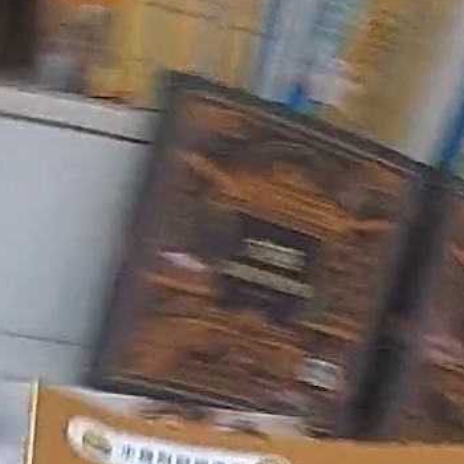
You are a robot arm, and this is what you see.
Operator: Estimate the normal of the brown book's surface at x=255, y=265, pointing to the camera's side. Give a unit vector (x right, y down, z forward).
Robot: [0.29, 0.05, -0.95]
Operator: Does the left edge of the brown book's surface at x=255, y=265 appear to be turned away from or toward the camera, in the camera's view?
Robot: toward the camera
